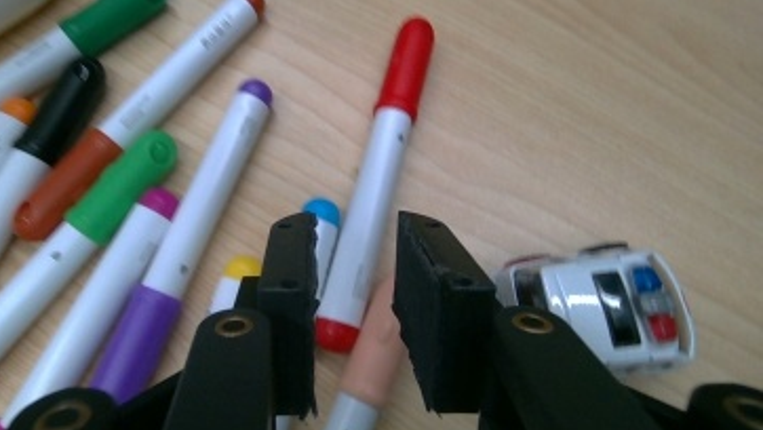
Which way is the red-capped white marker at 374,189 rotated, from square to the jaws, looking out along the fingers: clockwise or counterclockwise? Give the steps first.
Ends: upper 420,17; lower 330,350
Axis, lower to upper (right, down, forward): [0.24, -0.92, 0.31]
Fingers: [-0.14, -0.30, 0.94]
Result: CW.
